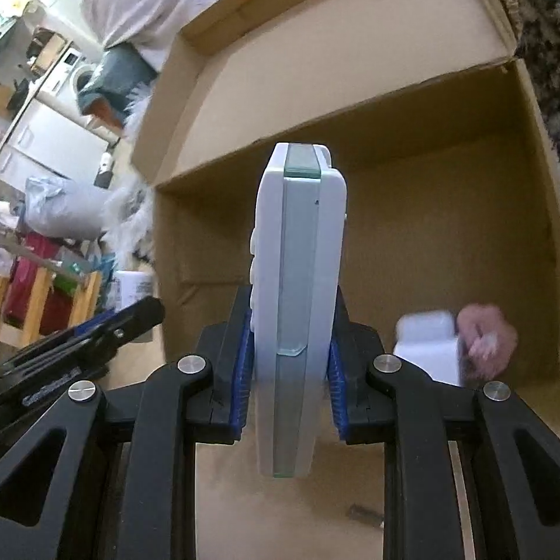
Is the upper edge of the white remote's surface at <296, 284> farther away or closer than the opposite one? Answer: closer
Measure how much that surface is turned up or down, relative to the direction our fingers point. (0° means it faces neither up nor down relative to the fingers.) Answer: 1° up
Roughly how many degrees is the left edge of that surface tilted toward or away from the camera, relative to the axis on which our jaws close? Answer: 0°
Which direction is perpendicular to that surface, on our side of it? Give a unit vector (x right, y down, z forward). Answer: x=-0.03, y=0.44, z=-0.90
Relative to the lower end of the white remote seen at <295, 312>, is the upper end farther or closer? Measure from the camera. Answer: closer
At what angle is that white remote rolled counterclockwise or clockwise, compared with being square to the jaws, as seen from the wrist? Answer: 3° clockwise
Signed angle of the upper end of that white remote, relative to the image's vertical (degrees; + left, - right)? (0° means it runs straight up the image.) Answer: -4
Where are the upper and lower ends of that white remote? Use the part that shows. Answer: <305, 144> and <282, 477>
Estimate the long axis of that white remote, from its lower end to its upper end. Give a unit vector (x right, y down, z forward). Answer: x=0.04, y=-0.89, z=-0.45
